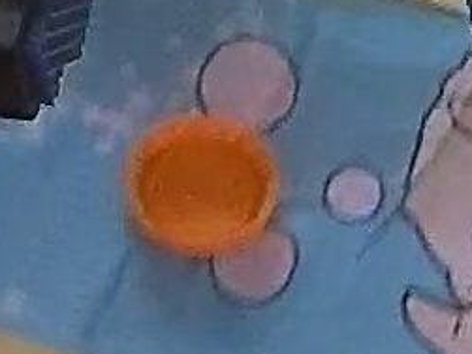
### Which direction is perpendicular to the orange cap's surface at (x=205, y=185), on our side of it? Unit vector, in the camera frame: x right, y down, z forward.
(-0.10, -0.24, -0.97)

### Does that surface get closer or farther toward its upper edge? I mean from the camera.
Farther

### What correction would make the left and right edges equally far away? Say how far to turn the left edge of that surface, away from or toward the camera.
Turn it toward the camera by 7°

